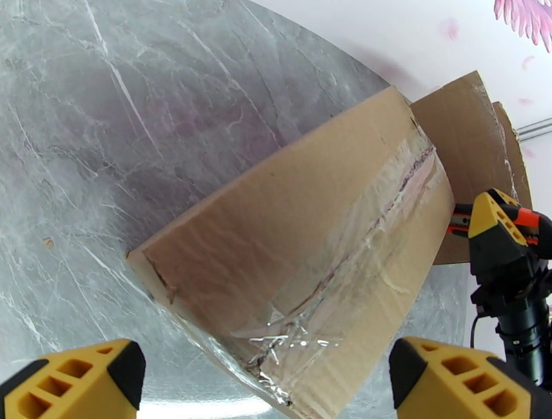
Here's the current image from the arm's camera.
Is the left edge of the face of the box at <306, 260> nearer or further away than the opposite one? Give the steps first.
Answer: Normal (right, down, forward): (0.50, -0.20, -0.85)
Result: Nearer.
